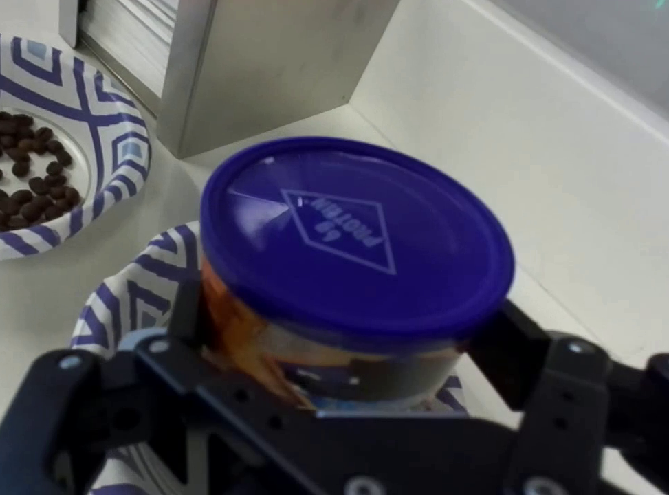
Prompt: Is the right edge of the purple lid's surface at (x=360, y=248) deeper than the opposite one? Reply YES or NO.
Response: YES

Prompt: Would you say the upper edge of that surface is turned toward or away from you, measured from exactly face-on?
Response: away from me

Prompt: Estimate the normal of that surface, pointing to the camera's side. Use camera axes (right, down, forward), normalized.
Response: [0.21, -0.73, -0.65]

